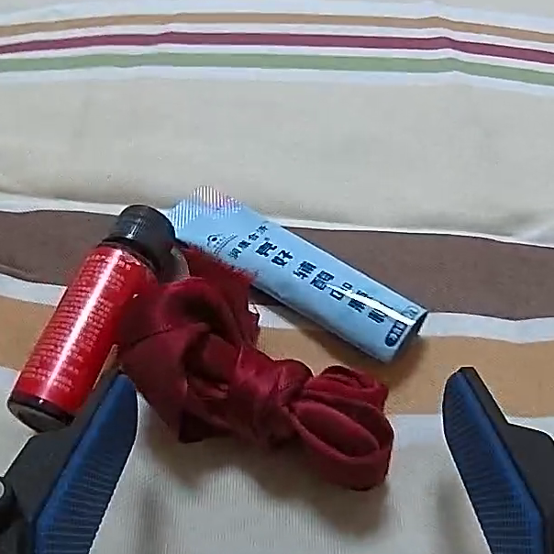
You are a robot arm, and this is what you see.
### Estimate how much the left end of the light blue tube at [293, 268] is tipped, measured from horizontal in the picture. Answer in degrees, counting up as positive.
32

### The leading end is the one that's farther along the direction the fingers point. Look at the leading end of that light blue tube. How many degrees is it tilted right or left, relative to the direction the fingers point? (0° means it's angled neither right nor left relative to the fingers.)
51 degrees left

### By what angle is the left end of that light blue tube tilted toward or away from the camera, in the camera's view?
30 degrees away

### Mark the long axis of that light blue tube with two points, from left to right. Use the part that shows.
[174, 194] and [412, 342]

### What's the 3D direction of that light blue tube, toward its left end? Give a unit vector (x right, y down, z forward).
x=-0.73, y=-0.47, z=0.49

